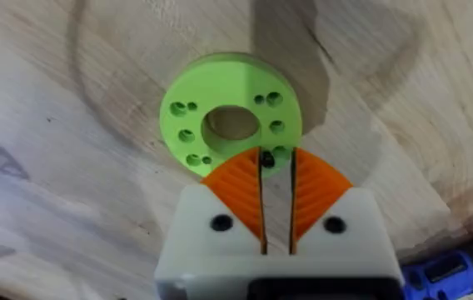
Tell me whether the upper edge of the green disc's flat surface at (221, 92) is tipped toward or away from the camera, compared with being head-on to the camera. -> Toward the camera
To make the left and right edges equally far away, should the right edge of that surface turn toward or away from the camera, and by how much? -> Turn it 6° away from the camera
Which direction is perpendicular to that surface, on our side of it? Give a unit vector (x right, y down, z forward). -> x=-0.05, y=0.56, z=-0.83
